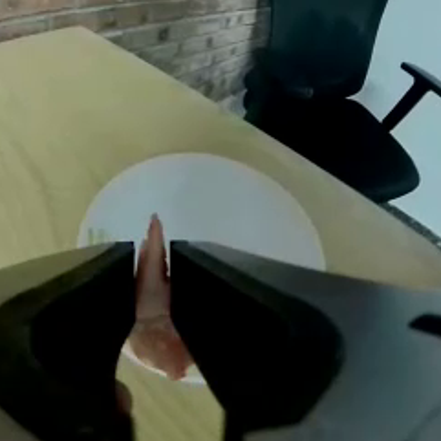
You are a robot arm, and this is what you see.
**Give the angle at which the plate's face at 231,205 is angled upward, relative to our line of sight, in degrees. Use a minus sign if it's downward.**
32

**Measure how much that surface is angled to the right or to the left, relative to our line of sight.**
to the right by 13°

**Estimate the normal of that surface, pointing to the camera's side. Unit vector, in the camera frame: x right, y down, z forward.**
x=0.17, y=-0.47, z=-0.87

